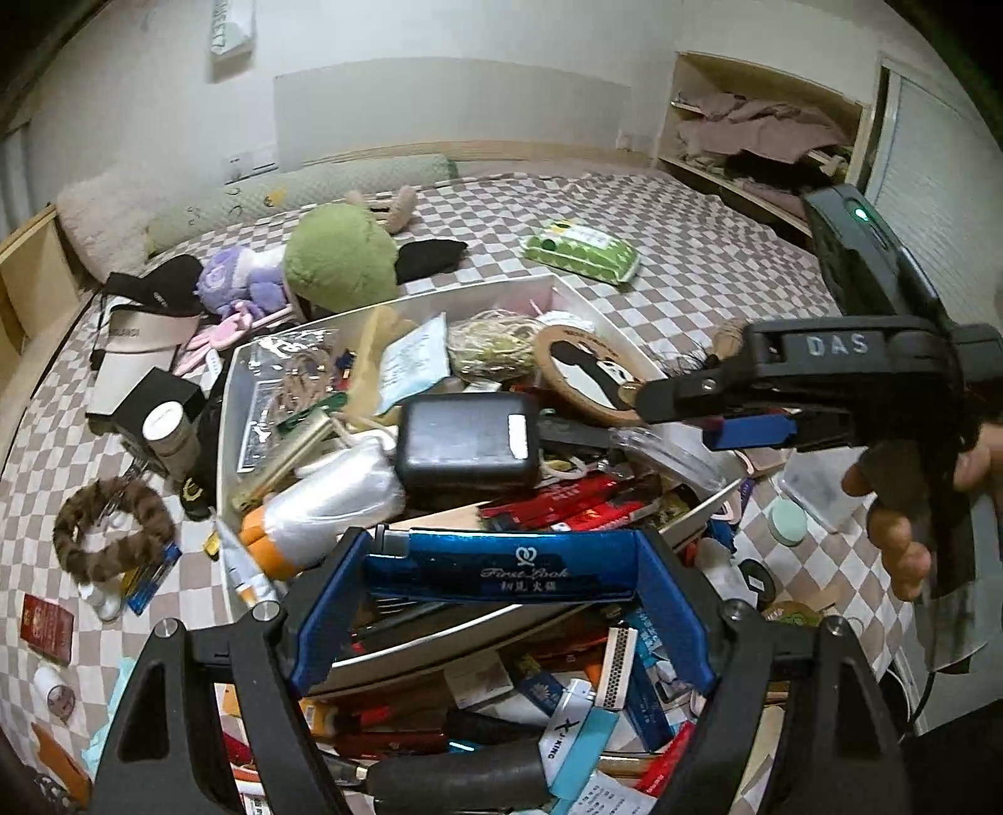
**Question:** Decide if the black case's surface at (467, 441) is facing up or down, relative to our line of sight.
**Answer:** up

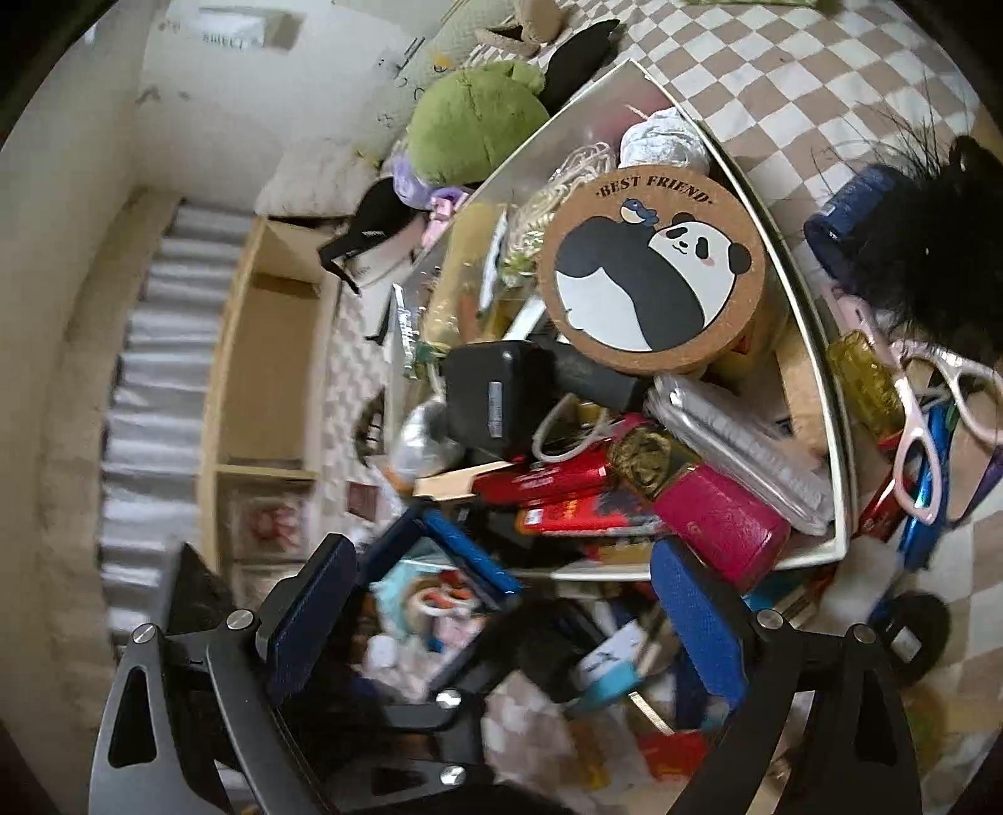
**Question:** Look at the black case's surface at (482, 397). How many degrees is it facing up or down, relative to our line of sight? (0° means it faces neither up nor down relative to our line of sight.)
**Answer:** up by 1°

